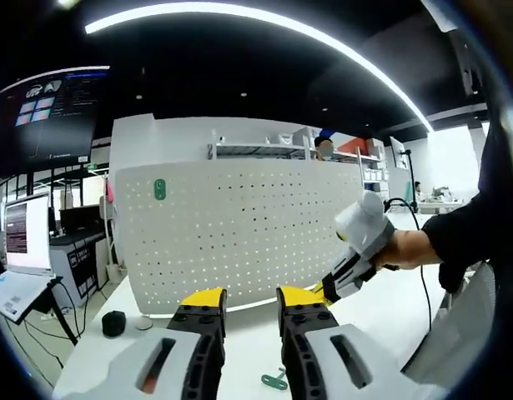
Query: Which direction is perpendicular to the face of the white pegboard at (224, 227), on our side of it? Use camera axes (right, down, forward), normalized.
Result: [0.32, -0.01, -0.95]
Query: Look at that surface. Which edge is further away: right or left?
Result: right
